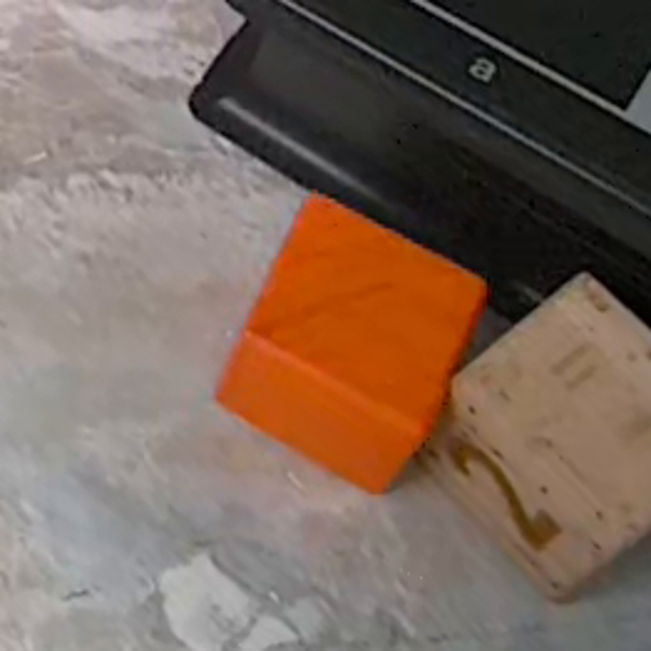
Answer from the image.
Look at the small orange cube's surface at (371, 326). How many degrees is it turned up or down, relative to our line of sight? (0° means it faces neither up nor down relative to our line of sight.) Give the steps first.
Normal (right, down, forward): (0.17, -0.38, -0.91)
Result: Up by 23 deg
